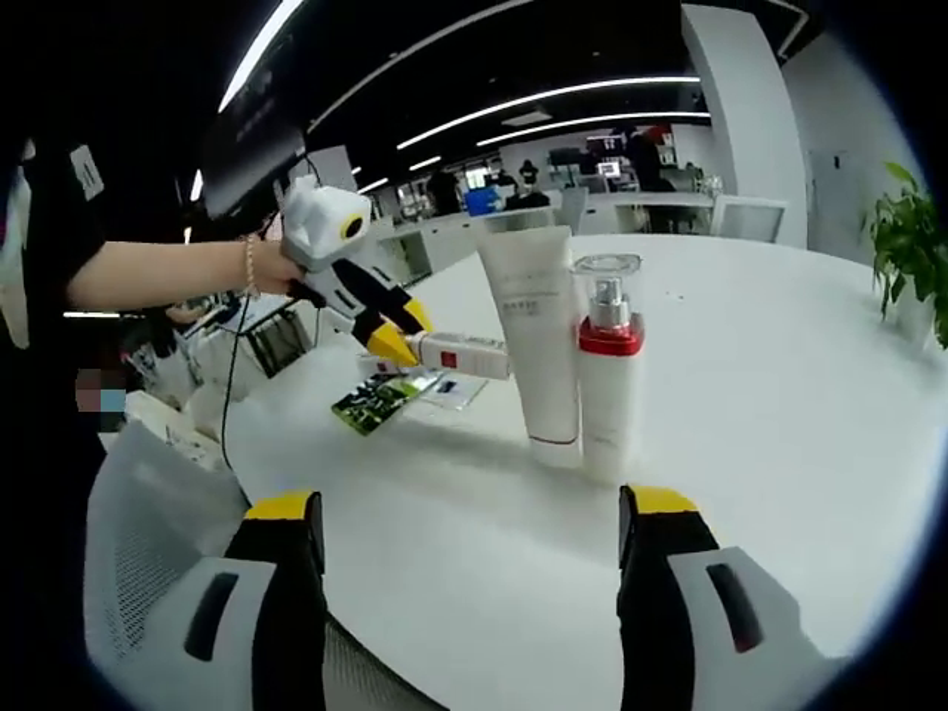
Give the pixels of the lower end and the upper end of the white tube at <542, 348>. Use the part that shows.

<555, 470> and <521, 228>

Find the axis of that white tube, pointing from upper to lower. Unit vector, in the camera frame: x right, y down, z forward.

x=0.22, y=0.88, z=0.42

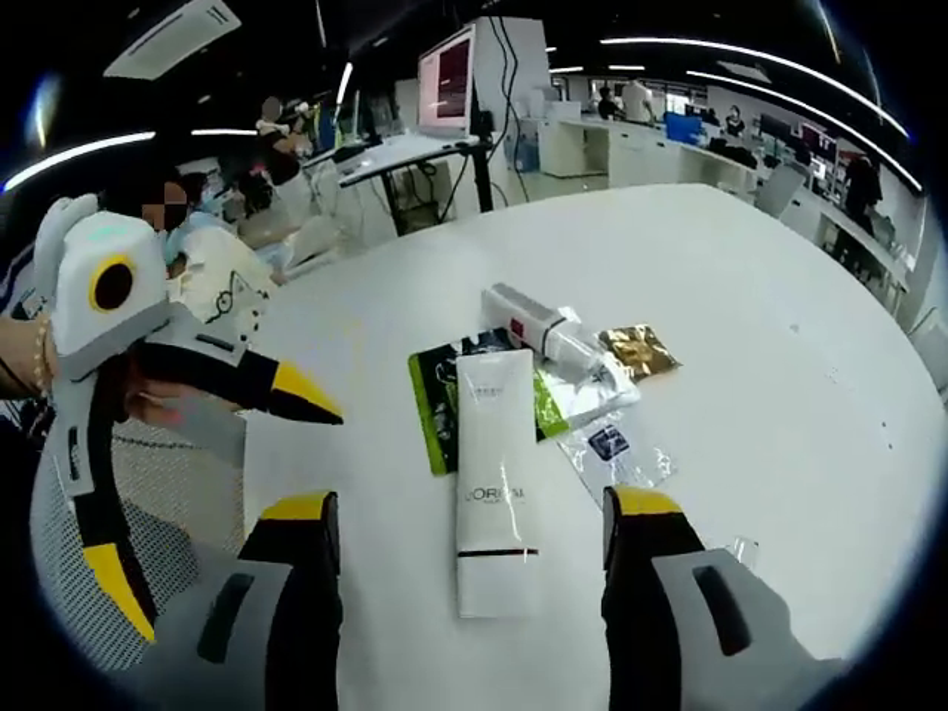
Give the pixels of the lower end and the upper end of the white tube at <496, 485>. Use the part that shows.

<495, 617> and <493, 350>

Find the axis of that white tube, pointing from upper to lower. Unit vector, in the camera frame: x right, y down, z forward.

x=-0.03, y=0.64, z=-0.77

